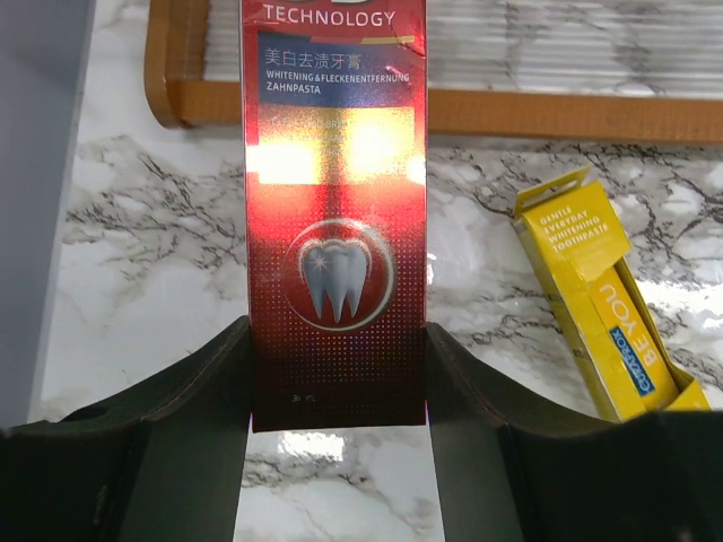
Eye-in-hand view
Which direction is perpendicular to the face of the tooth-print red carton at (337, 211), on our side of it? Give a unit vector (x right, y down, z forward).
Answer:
(0.08, 0.04, -1.00)
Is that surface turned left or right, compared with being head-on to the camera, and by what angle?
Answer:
2 deg right
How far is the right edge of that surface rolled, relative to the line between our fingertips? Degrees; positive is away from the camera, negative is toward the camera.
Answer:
5
